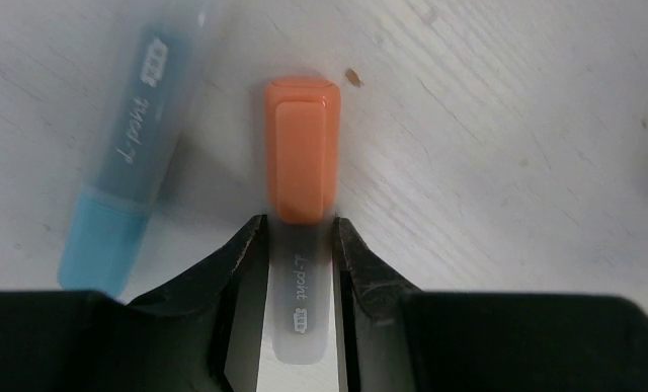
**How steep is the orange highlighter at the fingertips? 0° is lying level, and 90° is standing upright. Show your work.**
Ends: upper 304,77; lower 300,364
Axis, lower to upper (right, down, forward): (0.04, -0.86, -0.50)
Up: (0.05, 0.48, -0.88)
Result: 2 degrees

